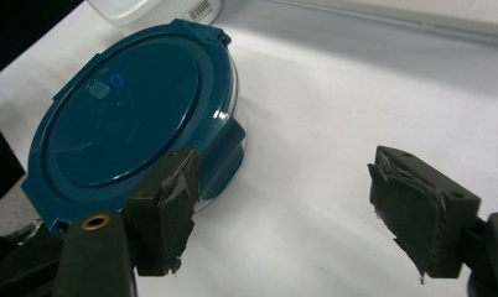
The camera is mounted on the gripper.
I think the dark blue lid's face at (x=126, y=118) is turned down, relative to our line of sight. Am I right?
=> no
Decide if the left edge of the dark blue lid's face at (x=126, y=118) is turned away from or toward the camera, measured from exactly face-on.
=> away
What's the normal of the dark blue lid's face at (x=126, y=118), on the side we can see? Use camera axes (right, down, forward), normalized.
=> x=-0.33, y=-0.44, z=-0.84
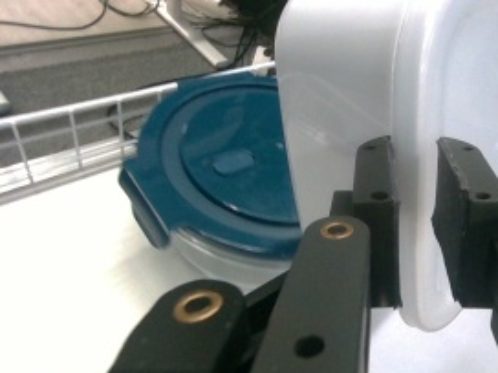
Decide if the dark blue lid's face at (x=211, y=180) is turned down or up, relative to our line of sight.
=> up
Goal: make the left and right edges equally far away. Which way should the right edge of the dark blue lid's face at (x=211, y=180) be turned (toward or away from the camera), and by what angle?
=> turn it 8° toward the camera
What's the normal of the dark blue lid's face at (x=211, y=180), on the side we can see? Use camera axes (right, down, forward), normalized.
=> x=0.16, y=-0.66, z=-0.74
